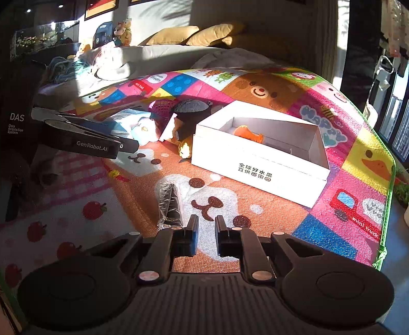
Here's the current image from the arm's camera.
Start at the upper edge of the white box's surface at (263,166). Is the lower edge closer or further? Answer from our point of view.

further

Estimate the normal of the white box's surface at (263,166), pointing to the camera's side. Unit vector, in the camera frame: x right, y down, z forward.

x=-0.43, y=0.44, z=-0.79

